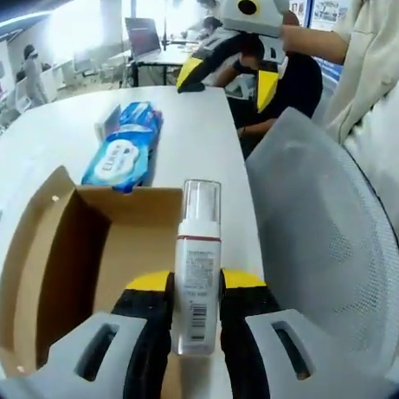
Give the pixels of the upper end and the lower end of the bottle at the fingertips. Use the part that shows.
(202,179) and (193,355)

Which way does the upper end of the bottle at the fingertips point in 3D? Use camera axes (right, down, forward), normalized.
(0.04, -0.91, 0.42)

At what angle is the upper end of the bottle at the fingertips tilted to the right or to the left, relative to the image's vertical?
To the right by 3 degrees.

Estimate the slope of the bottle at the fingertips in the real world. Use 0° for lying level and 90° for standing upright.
13 degrees.

